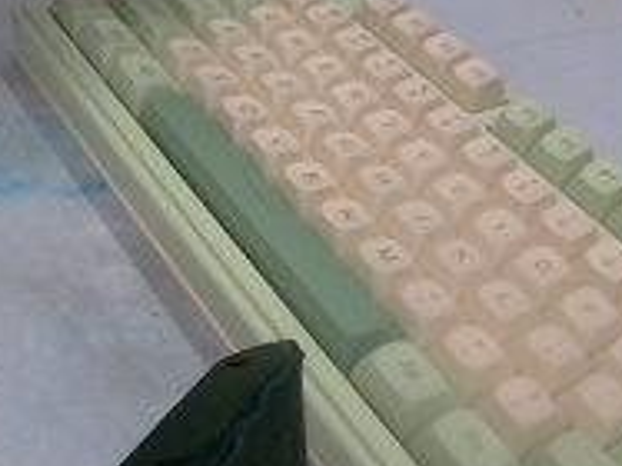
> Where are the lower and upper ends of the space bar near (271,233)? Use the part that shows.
(375,354) and (153,96)
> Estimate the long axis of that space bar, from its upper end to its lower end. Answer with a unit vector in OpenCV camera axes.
[0.51, 0.57, -0.64]
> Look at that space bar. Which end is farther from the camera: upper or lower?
the upper end
